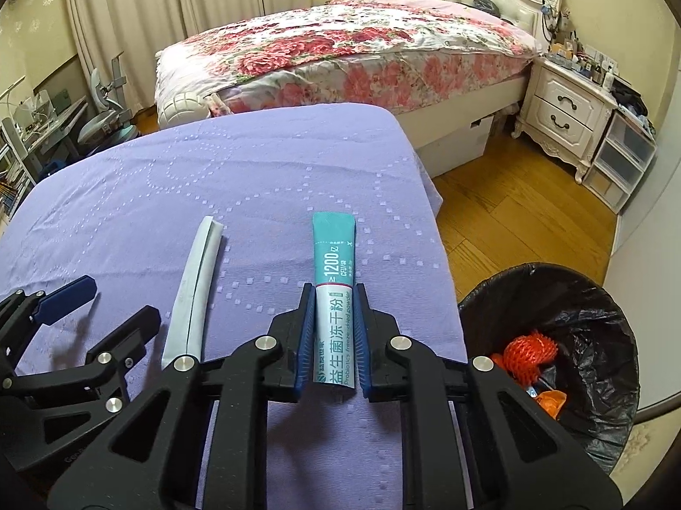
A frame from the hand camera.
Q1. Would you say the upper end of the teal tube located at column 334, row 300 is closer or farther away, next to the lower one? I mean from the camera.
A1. Farther away

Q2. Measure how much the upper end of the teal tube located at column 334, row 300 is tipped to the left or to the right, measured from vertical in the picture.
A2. 1° to the right

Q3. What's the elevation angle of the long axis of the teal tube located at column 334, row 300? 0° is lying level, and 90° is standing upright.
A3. 0°

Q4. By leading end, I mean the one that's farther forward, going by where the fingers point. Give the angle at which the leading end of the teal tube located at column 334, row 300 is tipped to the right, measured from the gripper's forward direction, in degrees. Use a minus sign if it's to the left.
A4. 0

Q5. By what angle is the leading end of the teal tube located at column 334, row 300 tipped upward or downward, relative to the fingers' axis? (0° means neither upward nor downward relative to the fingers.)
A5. 36° upward

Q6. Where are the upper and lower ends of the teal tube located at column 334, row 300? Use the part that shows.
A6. column 334, row 211 and column 333, row 388

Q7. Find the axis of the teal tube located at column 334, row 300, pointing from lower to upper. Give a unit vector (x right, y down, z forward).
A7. x=-0.01, y=-0.83, z=0.55

